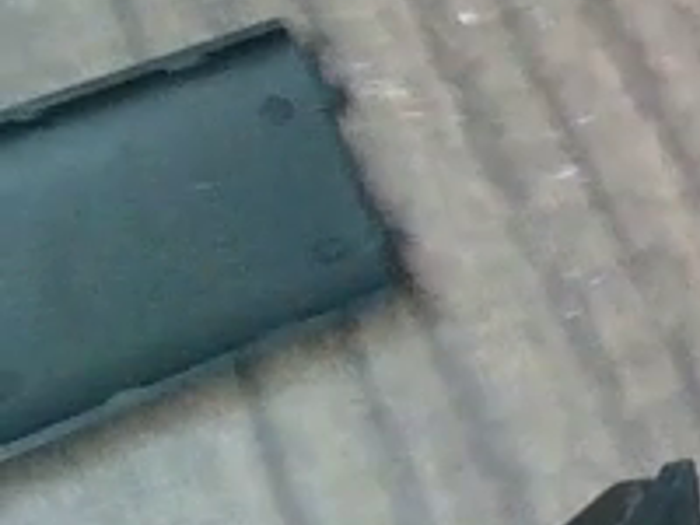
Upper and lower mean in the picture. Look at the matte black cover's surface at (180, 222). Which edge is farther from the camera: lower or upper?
The upper edge.
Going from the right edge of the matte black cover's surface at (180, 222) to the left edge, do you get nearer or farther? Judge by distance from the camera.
Farther.
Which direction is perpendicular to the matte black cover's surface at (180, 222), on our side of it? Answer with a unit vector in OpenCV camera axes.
x=-0.23, y=-0.24, z=-0.94
